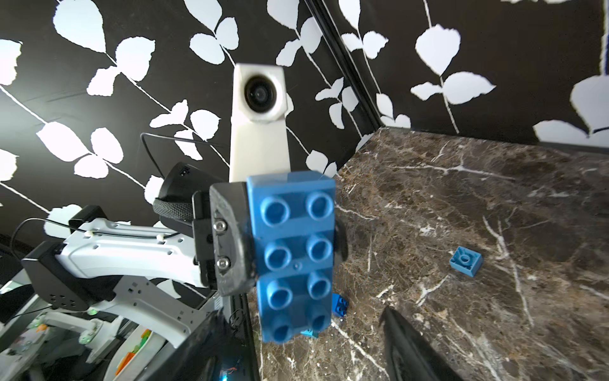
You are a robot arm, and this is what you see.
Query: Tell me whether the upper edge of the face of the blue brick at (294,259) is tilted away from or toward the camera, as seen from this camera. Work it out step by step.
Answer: Normal (right, down, forward): x=0.26, y=0.23, z=-0.94
Result: Toward the camera.
